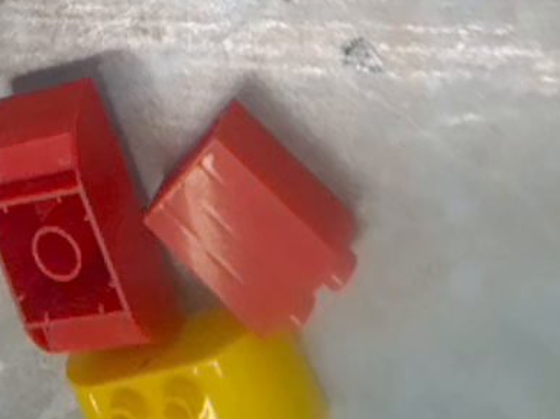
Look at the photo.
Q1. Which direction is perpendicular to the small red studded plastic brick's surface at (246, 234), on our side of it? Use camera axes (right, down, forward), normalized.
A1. [-0.25, 0.55, -0.80]

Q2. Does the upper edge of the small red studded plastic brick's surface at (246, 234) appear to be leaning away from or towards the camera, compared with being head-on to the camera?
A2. towards the camera

